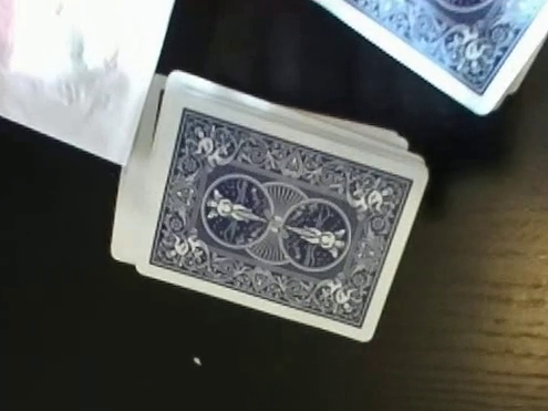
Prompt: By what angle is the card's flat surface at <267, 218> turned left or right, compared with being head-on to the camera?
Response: Left by 6 deg

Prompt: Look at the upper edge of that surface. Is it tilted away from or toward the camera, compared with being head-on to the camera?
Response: Toward the camera

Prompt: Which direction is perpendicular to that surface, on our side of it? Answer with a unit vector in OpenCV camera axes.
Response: [-0.10, 0.18, -0.98]

